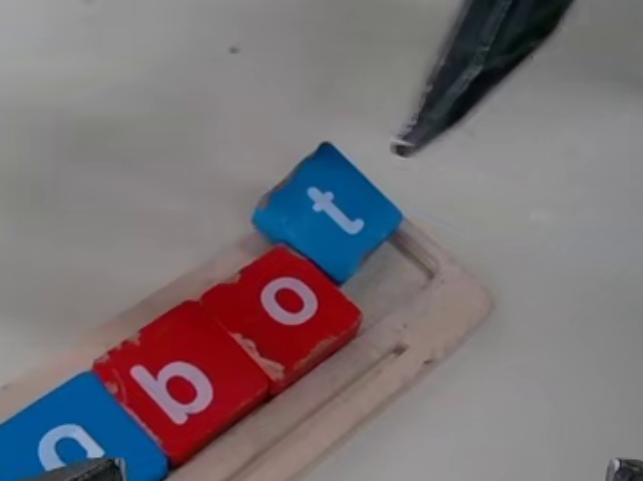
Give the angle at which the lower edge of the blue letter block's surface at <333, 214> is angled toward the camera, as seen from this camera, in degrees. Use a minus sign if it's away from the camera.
33
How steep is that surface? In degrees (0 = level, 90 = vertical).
10°
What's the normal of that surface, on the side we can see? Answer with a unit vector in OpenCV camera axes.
x=0.22, y=-0.50, z=-0.84
